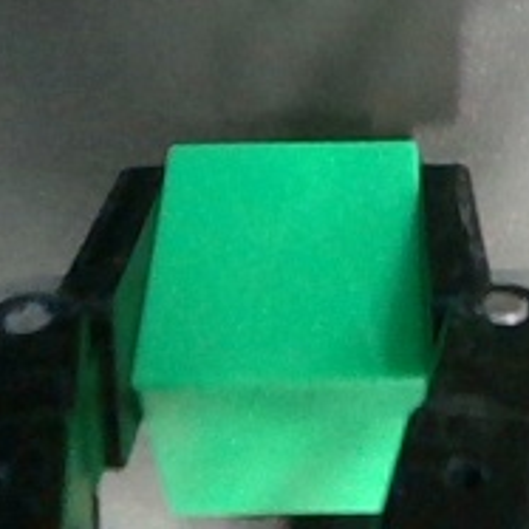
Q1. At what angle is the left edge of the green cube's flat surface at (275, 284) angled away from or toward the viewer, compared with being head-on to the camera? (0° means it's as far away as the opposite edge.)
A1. Away by 5°

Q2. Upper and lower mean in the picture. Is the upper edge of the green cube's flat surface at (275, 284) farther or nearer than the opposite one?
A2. Farther

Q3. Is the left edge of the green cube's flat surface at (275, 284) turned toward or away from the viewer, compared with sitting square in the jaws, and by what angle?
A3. 0°

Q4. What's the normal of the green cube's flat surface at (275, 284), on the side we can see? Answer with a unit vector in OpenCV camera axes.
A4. [-0.08, -0.57, -0.82]

